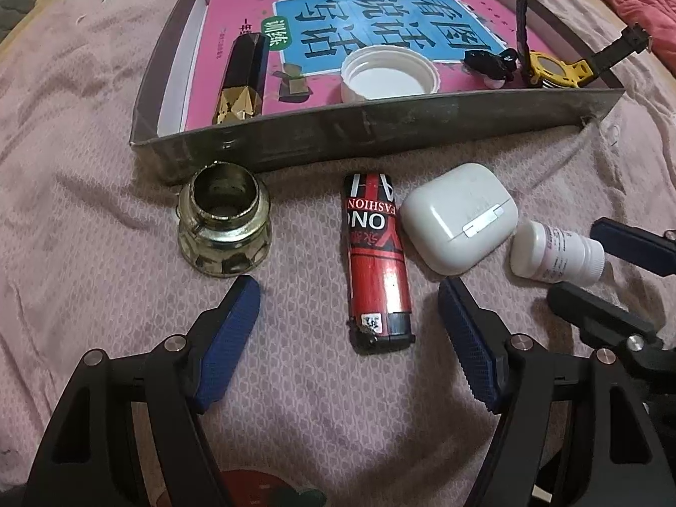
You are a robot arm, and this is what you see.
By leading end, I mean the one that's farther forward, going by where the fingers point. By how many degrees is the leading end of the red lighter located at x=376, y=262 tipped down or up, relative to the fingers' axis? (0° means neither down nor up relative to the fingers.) up by 43°
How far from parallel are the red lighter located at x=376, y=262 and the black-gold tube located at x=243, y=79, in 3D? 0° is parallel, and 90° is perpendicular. 5°
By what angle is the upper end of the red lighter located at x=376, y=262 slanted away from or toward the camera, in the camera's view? away from the camera by 21°
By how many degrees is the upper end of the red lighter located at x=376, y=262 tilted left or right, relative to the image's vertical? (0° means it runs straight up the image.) left by 5°
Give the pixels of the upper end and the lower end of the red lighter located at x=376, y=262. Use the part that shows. x=367, y=172 and x=383, y=352
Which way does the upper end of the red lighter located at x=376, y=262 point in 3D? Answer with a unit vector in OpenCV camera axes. x=-0.04, y=-0.93, z=0.36
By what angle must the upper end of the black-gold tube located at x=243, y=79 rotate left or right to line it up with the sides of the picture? turn it left by 10°
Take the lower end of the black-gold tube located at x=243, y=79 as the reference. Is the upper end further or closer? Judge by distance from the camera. further
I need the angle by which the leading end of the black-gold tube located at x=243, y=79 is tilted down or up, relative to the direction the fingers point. up by 45°
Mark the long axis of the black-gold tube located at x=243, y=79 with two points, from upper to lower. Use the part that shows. x=252, y=31 and x=236, y=127
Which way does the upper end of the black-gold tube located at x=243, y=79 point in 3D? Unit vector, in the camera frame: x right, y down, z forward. x=-0.12, y=-0.93, z=0.34
